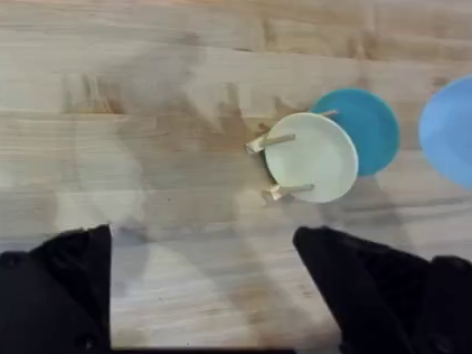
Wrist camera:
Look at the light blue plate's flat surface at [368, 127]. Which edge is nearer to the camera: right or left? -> Right
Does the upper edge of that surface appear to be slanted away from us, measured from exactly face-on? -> No
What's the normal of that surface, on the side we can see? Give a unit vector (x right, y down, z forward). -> [-0.62, 0.38, -0.68]
